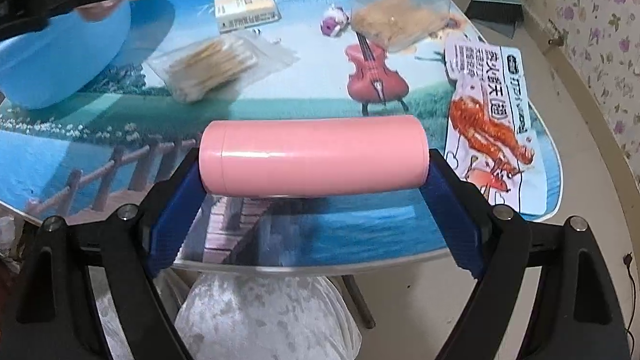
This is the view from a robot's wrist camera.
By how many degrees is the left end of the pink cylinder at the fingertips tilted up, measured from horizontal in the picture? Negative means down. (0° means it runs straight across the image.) -2
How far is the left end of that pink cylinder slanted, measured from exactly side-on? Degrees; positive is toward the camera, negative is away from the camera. 0
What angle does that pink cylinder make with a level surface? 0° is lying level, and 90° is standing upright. 2°
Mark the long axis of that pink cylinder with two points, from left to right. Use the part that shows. column 199, row 158 and column 428, row 150
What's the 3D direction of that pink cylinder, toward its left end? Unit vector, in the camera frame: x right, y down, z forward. (-1.00, 0.04, -0.02)
